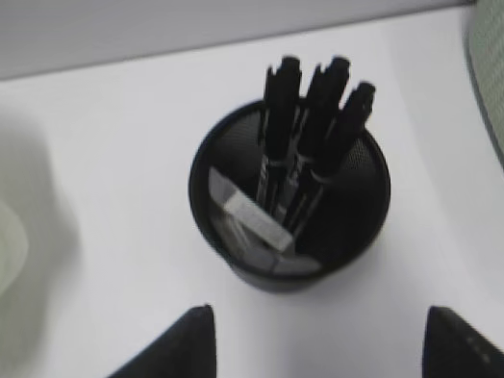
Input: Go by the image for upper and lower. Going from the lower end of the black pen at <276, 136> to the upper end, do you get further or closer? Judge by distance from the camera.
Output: Closer.
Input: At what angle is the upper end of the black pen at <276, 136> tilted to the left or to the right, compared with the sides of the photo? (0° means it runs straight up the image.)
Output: 7° right.
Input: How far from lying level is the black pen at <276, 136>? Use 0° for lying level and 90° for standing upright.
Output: 55°.
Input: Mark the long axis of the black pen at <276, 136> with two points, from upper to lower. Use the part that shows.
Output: <286, 55> and <266, 213>
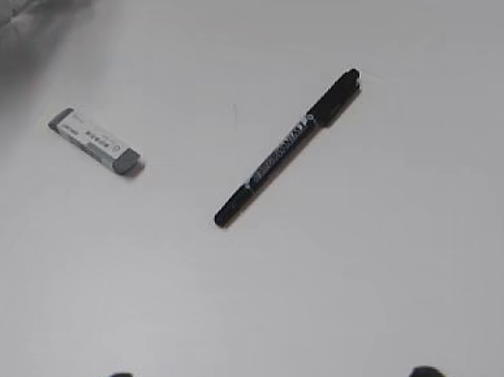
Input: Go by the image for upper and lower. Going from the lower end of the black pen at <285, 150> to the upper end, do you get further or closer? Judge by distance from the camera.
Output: Further.
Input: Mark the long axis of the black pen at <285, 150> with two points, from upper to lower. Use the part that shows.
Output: <359, 72> and <216, 223>
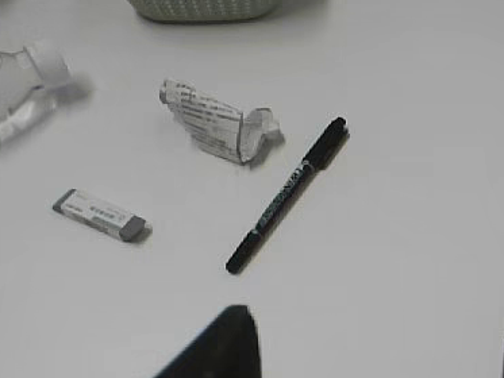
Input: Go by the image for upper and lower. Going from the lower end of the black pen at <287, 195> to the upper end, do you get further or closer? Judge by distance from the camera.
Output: Further.
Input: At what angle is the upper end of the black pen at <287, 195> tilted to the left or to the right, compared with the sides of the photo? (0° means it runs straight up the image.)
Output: 38° right.
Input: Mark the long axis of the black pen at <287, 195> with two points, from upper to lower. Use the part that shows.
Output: <345, 120> and <228, 271>
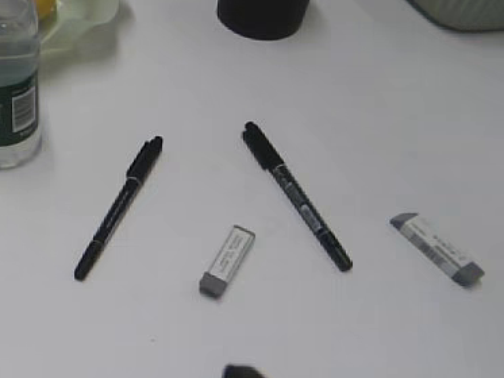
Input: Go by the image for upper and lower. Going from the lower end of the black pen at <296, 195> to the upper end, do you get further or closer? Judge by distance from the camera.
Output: Further.
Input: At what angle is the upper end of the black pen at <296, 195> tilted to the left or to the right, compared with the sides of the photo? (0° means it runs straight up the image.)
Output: 36° left.
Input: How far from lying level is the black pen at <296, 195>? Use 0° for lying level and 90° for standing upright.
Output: 1°.
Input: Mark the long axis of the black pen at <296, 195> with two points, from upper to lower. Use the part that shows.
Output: <245, 124> and <349, 269>
